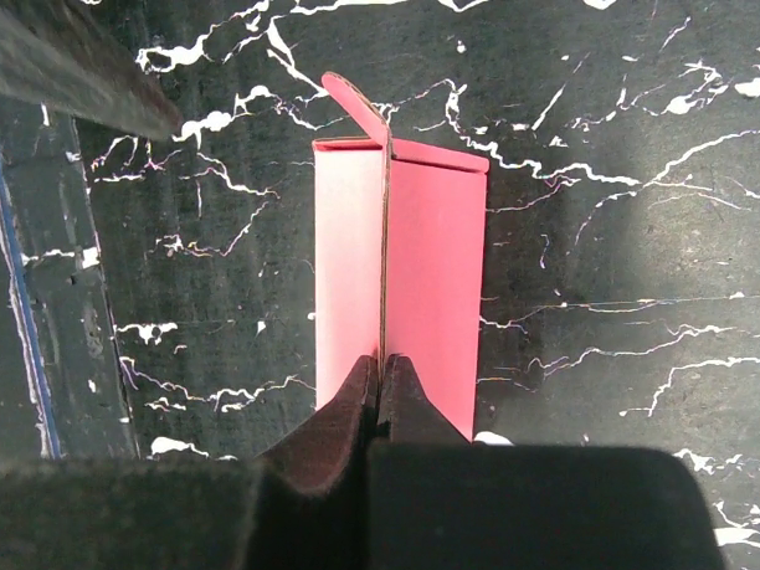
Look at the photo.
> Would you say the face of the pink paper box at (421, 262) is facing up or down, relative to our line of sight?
down
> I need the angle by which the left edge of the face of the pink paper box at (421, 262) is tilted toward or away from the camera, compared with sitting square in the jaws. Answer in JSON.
{"direction": "toward", "degrees": 63}
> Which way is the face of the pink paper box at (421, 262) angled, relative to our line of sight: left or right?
right
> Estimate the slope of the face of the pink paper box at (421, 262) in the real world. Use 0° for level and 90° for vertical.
83°
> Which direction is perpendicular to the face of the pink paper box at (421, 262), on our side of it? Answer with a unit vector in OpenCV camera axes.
x=0.87, y=0.09, z=-0.49
